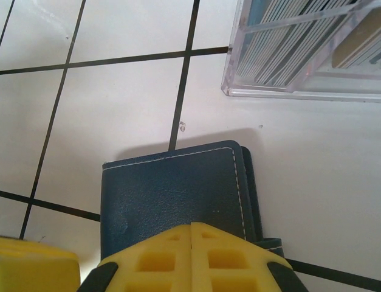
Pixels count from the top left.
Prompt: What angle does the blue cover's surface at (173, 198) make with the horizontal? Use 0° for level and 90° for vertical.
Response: 1°.

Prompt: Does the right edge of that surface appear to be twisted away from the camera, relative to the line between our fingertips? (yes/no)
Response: No.

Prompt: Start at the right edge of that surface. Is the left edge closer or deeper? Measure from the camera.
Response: Deeper.

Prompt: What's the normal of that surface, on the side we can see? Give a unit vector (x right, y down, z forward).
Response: [-0.37, -0.22, -0.90]

